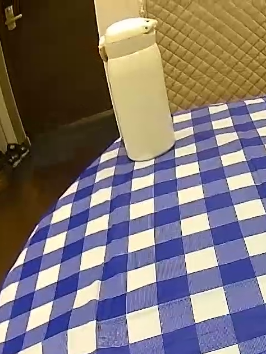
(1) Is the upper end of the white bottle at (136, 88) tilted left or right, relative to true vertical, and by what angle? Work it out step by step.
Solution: Ends: upper (126, 18); lower (151, 158)
Axis, lower to upper (right, down, forward): (-0.30, -0.84, -0.45)
Up: (-0.31, -0.84, -0.45)
Result: 1° right.
